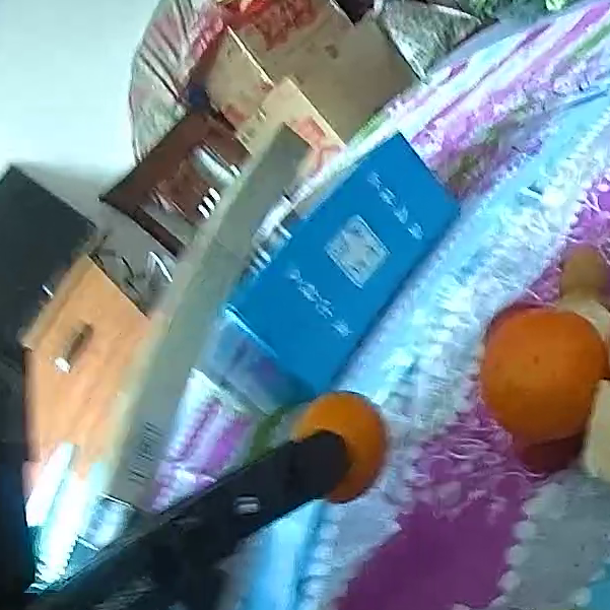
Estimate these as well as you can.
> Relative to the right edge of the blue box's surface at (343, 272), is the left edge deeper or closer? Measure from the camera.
Closer
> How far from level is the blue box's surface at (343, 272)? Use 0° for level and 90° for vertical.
85°
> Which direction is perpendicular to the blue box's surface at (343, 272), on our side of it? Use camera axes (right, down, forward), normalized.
(0.40, -0.21, -0.89)
